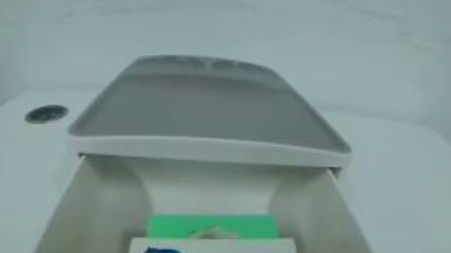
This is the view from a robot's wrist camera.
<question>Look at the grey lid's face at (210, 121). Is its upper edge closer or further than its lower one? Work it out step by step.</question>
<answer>Normal (right, down, forward): x=0.12, y=-0.90, z=-0.43
Result: Further</answer>
